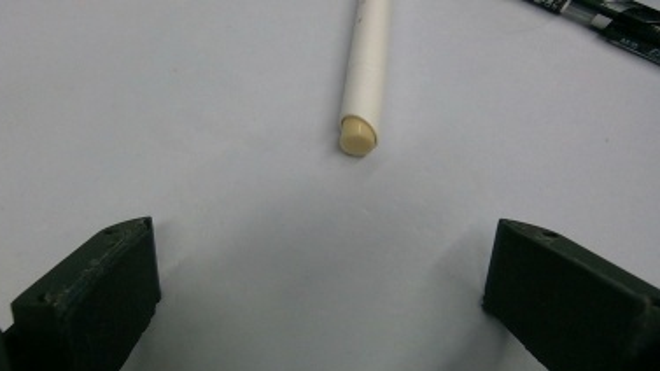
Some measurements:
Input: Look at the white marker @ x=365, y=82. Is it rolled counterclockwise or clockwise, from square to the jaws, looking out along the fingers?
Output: clockwise
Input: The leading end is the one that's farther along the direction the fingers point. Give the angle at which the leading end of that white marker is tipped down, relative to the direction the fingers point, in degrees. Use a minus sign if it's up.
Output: -45
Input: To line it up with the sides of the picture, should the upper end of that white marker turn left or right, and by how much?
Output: turn it left by 7 deg
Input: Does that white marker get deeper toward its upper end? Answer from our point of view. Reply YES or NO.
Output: YES
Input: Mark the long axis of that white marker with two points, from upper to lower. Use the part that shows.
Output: x=375, y=0 and x=356, y=155
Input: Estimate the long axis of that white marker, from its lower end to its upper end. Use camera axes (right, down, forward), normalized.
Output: [0.13, -0.84, 0.53]
